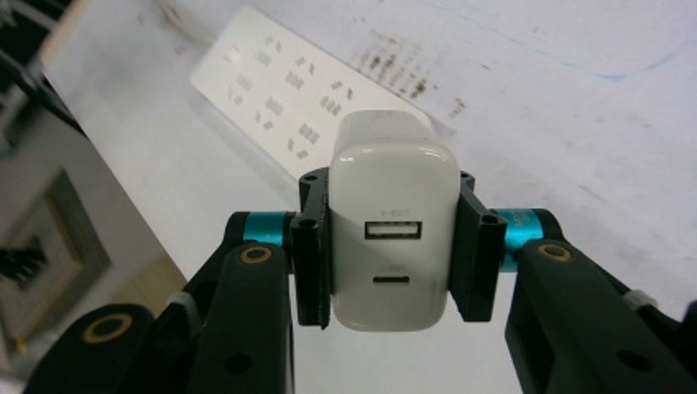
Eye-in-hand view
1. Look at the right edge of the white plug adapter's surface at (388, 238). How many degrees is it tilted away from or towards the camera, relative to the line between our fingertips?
towards by 1°
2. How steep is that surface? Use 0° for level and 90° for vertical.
39°
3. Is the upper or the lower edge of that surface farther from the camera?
lower
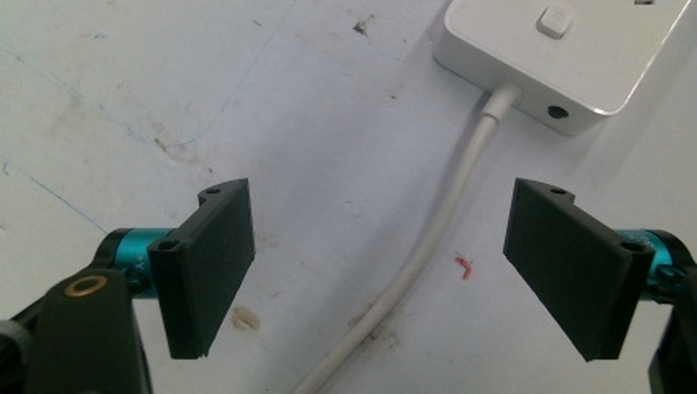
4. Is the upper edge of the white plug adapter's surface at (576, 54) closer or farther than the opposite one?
farther
